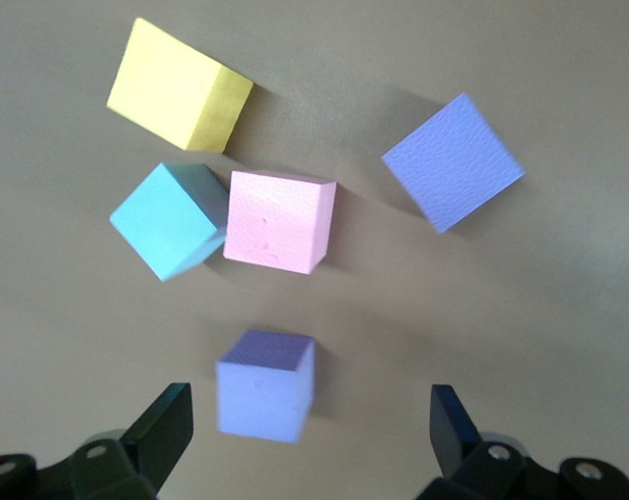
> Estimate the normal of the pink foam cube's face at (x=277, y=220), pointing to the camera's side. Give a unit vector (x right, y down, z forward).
(-0.22, 0.17, -0.96)
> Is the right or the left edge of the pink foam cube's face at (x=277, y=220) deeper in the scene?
Left.
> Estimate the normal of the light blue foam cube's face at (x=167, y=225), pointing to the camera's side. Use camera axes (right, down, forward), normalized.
(-0.20, 0.19, -0.96)
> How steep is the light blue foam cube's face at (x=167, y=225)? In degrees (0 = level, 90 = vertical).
1°.
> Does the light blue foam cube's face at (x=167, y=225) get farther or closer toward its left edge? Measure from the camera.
Farther.
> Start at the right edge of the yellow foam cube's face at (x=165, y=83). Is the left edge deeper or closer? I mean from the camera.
Deeper.
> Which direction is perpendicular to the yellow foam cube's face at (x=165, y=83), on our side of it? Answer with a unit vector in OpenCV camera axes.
(-0.19, 0.21, -0.96)
